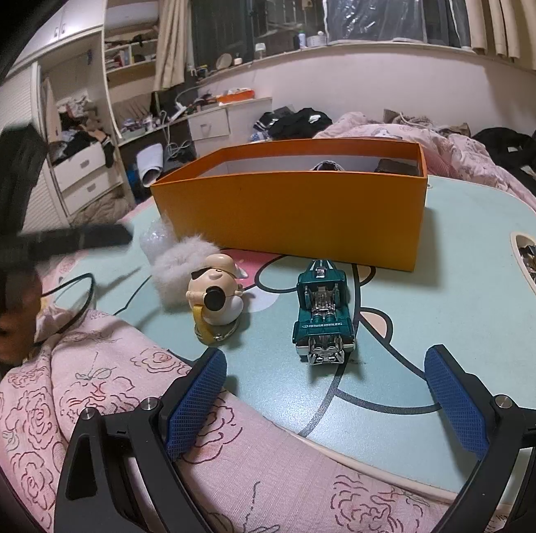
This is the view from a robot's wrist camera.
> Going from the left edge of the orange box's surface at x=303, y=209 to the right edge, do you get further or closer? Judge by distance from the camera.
Closer.
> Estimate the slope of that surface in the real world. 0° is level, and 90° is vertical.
87°.
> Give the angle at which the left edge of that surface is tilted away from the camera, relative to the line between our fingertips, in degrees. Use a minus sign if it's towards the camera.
16
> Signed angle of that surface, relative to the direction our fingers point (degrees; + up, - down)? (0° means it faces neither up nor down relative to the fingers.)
-30
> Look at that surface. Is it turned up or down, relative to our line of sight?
Down.
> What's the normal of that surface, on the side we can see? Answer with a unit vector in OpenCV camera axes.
x=-0.42, y=0.64, z=-0.64
